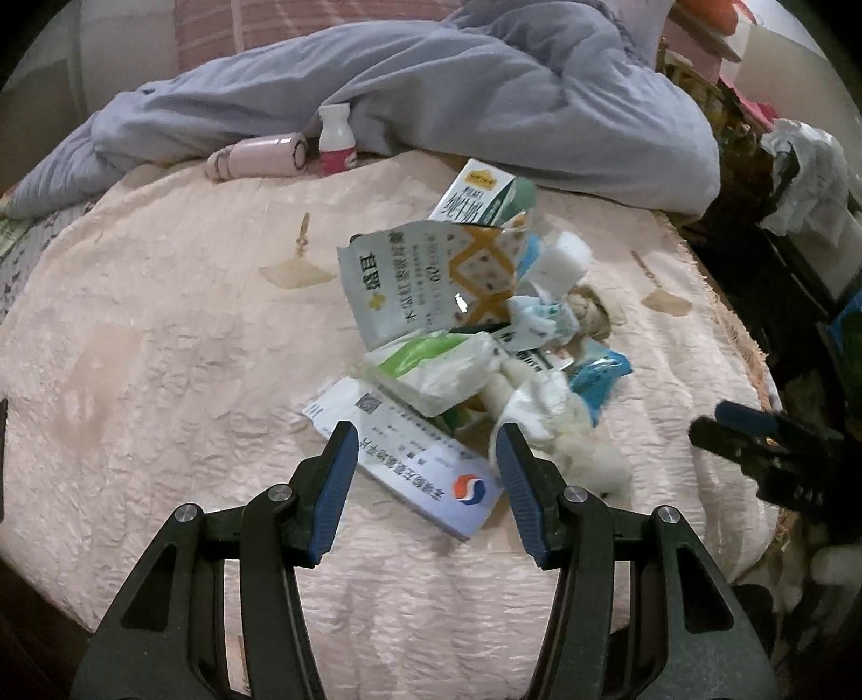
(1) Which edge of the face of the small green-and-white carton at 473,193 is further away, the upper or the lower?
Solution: upper
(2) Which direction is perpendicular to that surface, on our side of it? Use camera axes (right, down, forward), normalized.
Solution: (-0.13, -0.17, -0.98)
